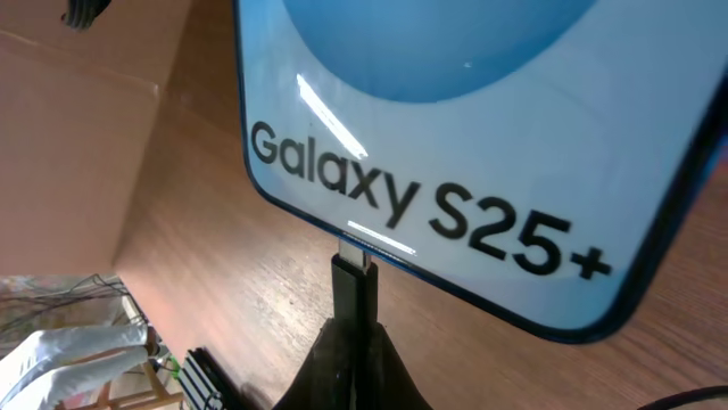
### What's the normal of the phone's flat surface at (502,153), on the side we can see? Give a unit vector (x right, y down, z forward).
(-0.61, 0.25, -0.75)

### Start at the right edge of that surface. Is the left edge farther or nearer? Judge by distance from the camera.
farther

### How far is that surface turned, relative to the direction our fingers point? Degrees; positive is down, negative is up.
-6

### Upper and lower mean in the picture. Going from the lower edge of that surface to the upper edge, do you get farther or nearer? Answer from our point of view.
nearer

